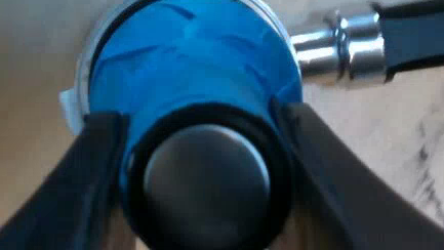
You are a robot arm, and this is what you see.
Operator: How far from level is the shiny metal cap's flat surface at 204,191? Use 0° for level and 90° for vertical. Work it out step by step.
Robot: Normal (right, down, forward): [0.02, 0.20, -0.98]
Up: [0.16, 0.09, -0.98]
Result: 10°
